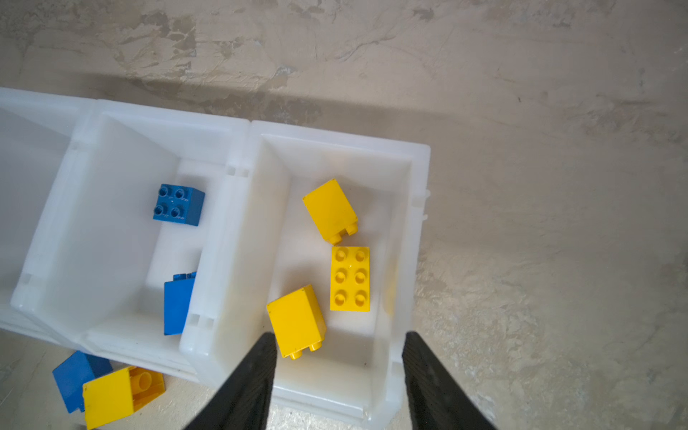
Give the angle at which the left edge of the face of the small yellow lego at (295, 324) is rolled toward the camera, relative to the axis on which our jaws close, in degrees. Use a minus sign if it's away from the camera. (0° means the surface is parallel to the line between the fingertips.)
-4
